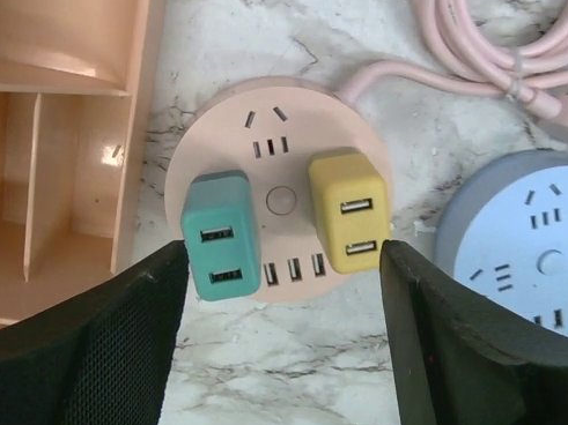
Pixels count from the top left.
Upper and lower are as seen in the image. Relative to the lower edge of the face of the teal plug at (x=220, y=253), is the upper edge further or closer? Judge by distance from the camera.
closer
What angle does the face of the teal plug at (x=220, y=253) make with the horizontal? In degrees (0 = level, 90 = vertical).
2°
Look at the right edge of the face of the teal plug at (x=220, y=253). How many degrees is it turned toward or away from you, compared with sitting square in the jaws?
away from me by 8°
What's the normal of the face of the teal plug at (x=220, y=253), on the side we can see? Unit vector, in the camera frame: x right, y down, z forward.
[0.10, 0.34, -0.94]
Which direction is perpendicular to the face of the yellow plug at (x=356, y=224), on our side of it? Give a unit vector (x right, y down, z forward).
[0.13, 0.36, -0.92]
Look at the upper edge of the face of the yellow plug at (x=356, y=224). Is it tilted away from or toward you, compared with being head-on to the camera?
toward me
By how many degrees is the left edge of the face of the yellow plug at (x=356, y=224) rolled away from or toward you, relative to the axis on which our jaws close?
toward me by 9°
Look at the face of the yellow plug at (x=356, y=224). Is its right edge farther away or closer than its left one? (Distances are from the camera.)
farther away
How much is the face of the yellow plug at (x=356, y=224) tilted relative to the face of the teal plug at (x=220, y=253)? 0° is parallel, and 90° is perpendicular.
2°
